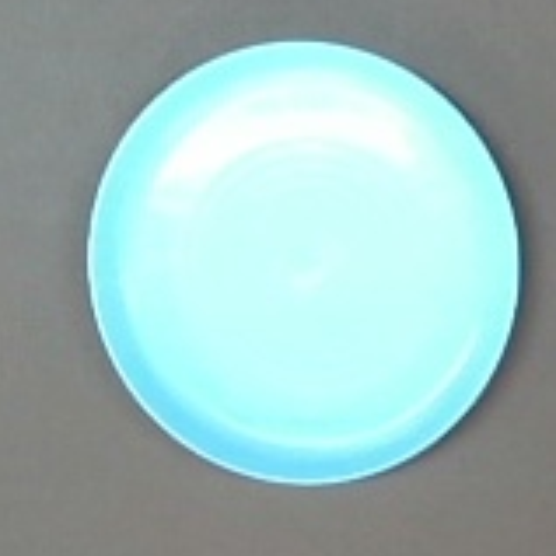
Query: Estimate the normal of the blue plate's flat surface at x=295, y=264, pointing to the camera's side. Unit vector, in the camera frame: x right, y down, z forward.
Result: (-0.20, 0.06, -0.98)
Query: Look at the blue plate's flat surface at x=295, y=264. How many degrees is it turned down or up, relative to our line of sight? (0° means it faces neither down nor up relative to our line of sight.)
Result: Down by 3 degrees.
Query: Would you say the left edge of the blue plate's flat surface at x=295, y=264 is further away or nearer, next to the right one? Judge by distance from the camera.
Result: Further away.
